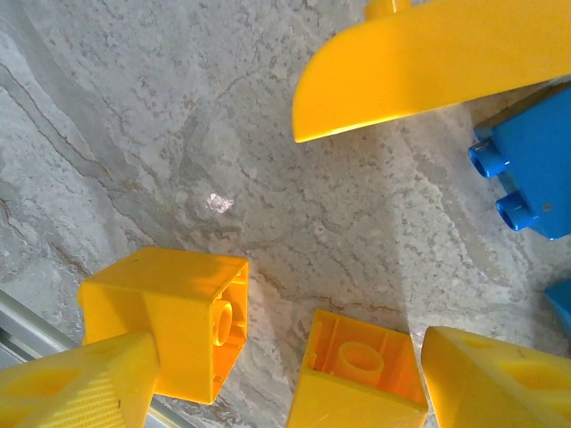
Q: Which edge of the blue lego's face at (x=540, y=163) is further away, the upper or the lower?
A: the lower edge
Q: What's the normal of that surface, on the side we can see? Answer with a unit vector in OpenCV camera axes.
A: (-0.25, 0.26, -0.93)
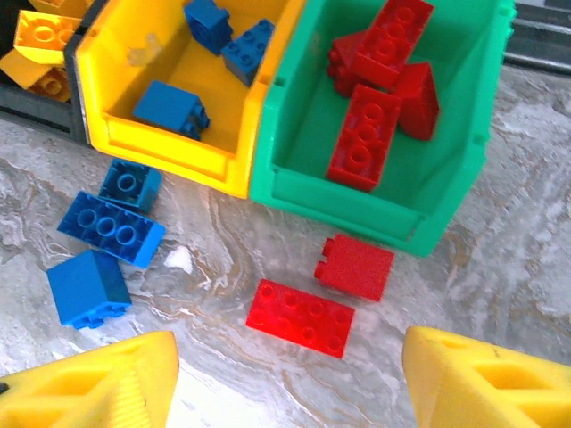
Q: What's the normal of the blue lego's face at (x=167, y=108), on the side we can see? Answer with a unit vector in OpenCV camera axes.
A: (-0.02, -0.29, -0.96)
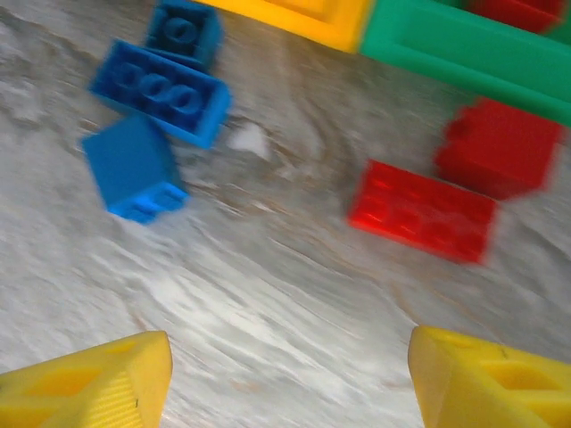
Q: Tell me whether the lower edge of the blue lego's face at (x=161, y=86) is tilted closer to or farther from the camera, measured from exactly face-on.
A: closer to the camera
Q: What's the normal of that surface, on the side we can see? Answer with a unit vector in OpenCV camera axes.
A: (-0.06, -0.13, -0.99)
